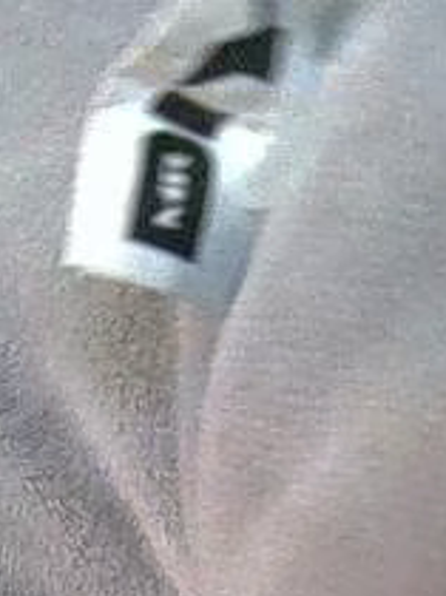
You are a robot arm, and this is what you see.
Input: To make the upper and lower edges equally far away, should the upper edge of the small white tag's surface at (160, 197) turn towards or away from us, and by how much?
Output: Turn it 6° away from us
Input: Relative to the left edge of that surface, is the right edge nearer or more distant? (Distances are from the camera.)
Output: Nearer
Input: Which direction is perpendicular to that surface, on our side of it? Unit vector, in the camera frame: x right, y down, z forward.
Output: x=-0.62, y=0.13, z=-0.77
